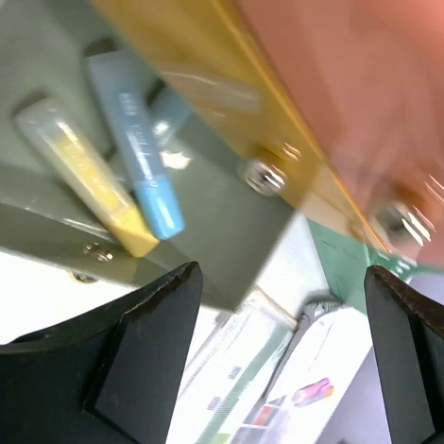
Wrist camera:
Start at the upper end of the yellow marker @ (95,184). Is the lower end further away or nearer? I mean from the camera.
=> further away
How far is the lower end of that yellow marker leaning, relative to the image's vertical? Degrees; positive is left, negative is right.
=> -38
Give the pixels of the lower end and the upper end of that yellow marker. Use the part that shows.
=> (148,252) and (32,104)
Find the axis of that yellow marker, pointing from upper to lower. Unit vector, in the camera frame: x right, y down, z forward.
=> [0.43, 0.75, 0.50]
